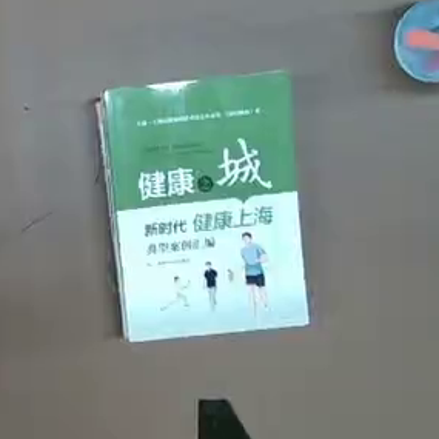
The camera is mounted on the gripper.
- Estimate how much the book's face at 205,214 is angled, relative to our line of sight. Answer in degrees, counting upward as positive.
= -6
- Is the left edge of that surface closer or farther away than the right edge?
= Closer.
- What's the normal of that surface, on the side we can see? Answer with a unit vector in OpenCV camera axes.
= x=0.27, y=0.11, z=-0.96
